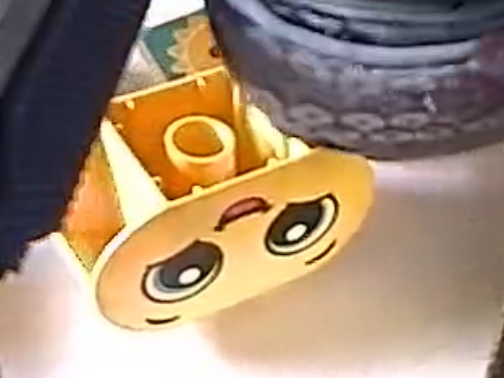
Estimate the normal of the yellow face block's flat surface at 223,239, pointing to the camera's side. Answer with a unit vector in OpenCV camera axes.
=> (0.52, 0.61, -0.60)
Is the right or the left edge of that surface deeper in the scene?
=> Right.
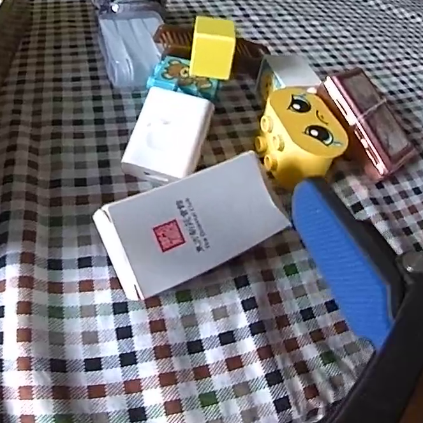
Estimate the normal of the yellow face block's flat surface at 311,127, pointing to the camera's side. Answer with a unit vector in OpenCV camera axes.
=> (0.17, -0.59, -0.79)
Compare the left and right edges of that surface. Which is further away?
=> Right.
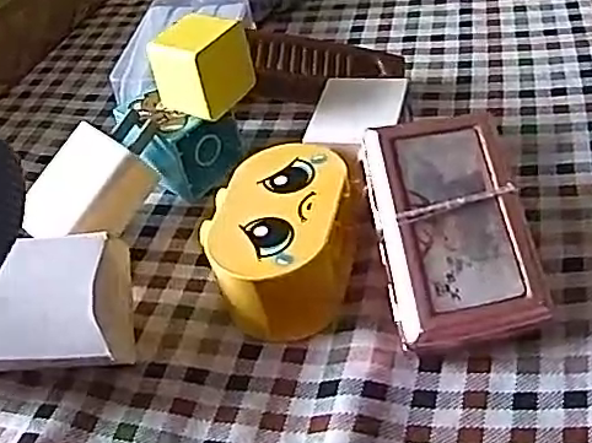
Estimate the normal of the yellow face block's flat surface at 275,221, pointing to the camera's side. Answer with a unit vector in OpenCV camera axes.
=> (-0.18, -0.71, -0.68)
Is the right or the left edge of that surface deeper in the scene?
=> Left.
